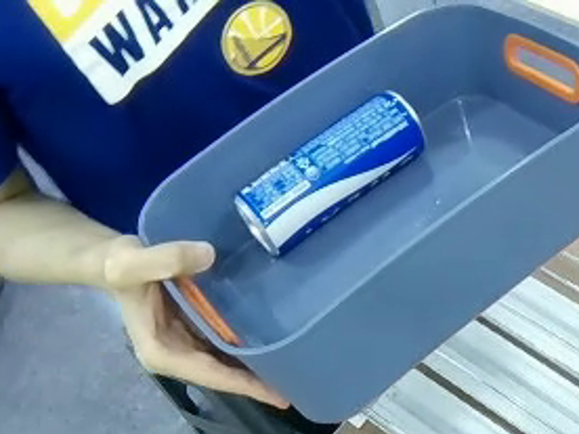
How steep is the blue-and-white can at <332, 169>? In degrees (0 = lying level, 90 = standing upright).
0 degrees

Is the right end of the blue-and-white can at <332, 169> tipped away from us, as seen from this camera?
Yes

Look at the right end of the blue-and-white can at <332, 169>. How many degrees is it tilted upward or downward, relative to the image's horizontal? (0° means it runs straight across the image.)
37 degrees up

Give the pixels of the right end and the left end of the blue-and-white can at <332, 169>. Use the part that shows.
<414, 111> and <252, 231>

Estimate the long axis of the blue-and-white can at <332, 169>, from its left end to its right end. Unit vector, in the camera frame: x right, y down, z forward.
x=0.78, y=-0.62, z=0.11

